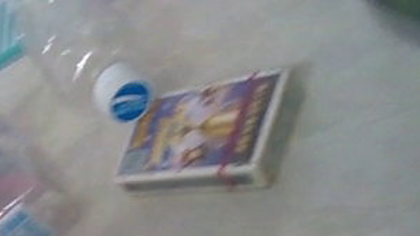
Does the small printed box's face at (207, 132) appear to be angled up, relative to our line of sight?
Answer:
Yes
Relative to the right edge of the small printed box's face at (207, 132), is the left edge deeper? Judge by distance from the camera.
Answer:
Yes
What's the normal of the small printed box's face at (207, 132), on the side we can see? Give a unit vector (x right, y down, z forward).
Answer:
x=-0.43, y=-0.58, z=-0.69
